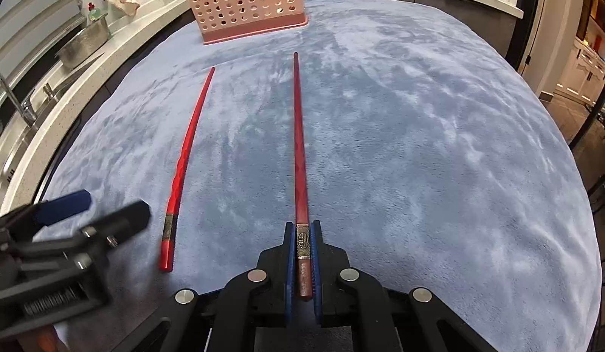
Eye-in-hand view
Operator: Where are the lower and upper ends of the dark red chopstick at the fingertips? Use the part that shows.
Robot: (306, 300) and (296, 52)
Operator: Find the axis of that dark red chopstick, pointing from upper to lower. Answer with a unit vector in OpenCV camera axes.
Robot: (0.04, 0.81, -0.59)
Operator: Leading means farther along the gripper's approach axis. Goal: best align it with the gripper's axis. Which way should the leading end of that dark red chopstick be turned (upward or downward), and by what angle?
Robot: turn it 38 degrees down
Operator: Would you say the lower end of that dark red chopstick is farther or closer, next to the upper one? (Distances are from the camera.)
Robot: closer
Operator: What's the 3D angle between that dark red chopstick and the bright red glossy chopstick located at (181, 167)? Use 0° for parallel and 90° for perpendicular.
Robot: 5 degrees
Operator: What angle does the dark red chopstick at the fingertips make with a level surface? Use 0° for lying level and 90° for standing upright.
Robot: 2 degrees
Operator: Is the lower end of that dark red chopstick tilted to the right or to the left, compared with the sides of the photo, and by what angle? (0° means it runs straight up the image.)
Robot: 2 degrees right
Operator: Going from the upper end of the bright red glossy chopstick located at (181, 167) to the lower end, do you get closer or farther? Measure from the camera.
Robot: closer
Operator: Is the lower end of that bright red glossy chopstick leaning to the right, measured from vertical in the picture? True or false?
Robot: false
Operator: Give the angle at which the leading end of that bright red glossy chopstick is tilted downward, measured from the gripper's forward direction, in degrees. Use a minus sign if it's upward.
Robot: -38
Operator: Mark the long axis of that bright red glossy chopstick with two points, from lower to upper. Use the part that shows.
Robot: (165, 271) and (213, 67)
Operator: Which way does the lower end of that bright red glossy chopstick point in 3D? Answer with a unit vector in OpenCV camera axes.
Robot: (0.12, 0.81, -0.58)
